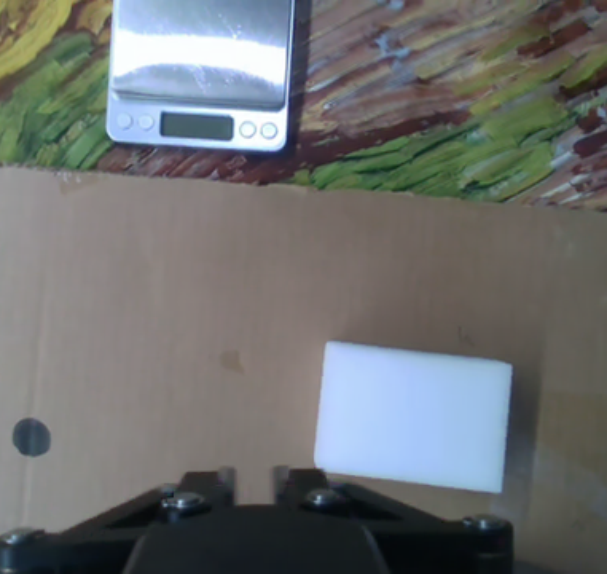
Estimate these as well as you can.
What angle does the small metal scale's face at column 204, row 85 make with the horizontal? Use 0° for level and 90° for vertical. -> 4°
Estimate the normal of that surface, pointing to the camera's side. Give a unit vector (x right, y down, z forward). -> x=0.06, y=0.04, z=-1.00
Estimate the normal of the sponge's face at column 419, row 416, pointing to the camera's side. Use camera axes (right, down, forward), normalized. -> x=0.02, y=-0.06, z=-1.00
